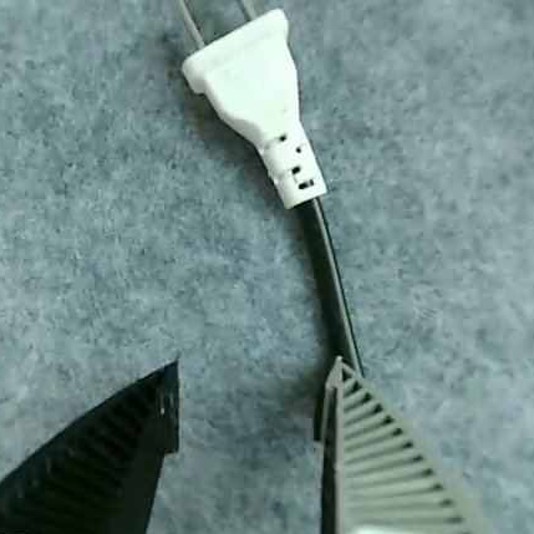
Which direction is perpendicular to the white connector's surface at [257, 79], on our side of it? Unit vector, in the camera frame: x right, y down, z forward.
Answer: [-0.01, -0.01, -1.00]
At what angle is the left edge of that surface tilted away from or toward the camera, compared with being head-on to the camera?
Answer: 2° away from the camera
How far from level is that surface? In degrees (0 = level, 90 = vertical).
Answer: 4°
